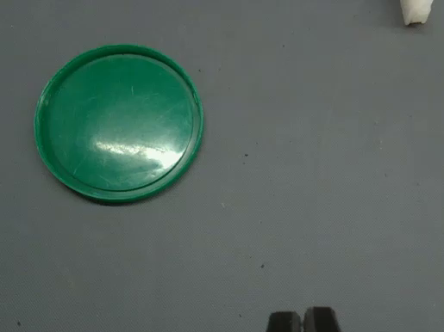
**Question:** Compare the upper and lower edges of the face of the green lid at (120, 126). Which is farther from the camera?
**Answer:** Upper

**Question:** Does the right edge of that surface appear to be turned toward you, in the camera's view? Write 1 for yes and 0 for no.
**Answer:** 1

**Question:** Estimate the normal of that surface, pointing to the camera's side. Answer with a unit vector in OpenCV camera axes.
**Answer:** x=-0.07, y=-0.34, z=-0.94

